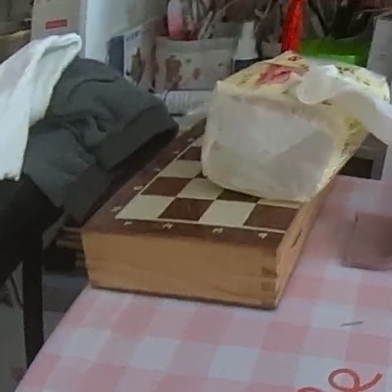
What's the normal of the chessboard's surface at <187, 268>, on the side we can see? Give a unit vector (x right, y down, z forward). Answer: x=-0.40, y=0.34, z=-0.85
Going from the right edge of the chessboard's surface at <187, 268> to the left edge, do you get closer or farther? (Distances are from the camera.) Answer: Farther
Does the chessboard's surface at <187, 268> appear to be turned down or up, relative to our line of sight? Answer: Down
